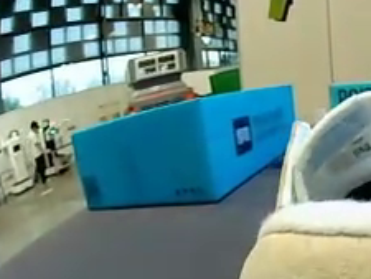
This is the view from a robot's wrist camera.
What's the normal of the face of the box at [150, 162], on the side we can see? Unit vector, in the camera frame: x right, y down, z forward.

(-0.56, 0.23, -0.80)

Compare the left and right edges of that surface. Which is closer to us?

Right

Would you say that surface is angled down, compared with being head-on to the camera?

Yes

